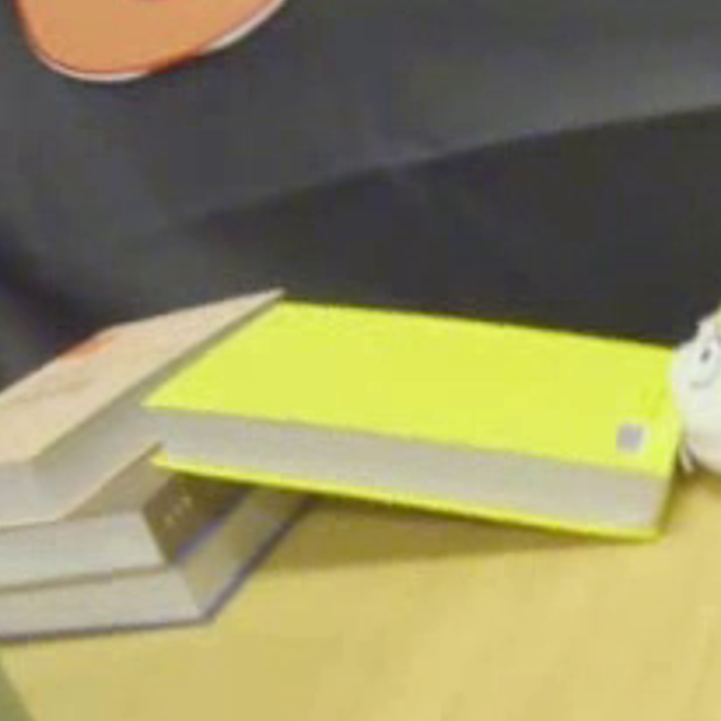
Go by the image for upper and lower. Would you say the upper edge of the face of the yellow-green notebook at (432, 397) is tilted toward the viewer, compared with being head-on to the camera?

No

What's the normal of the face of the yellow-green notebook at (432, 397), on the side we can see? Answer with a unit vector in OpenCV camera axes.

(0.01, -0.91, -0.40)

